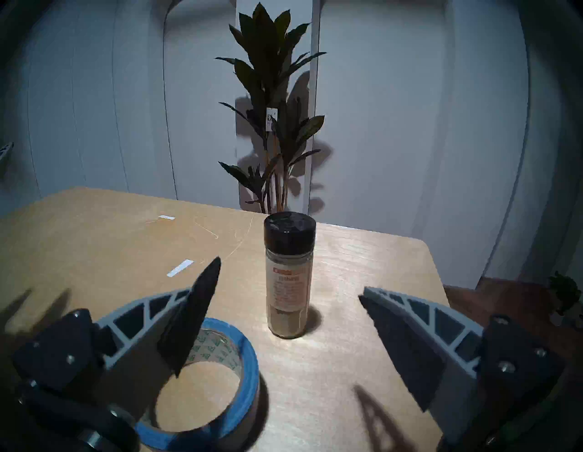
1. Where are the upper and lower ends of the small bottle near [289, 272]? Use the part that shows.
[291, 212] and [286, 338]
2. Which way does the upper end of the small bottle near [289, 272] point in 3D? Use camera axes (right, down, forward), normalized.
[0.03, -0.91, -0.41]
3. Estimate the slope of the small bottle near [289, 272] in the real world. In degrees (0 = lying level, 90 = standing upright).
89 deg.
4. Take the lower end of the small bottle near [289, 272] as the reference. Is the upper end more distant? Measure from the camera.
No.
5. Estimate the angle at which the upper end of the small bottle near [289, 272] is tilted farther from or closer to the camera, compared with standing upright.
1 deg farther.
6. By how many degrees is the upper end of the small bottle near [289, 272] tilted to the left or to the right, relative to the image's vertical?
2 deg right.
